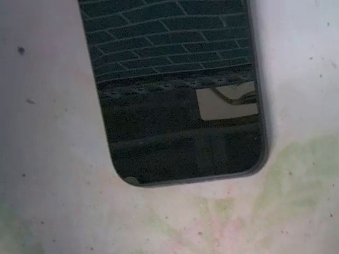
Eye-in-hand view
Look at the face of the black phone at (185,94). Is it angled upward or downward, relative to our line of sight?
up
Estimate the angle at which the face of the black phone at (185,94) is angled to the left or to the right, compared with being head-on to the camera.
25 degrees left
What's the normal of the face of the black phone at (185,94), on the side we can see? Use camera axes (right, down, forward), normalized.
x=-0.45, y=-0.23, z=-0.86
